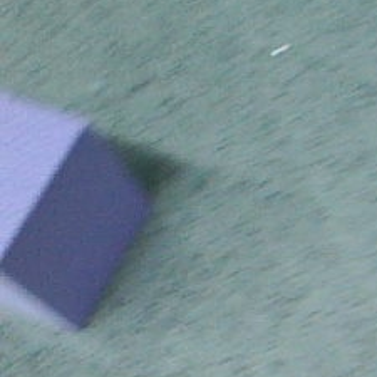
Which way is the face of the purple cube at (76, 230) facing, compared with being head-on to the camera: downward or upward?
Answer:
Down
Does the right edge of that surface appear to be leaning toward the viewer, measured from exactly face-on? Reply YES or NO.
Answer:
NO
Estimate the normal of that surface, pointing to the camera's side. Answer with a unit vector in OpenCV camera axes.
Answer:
x=0.84, y=0.30, z=-0.45
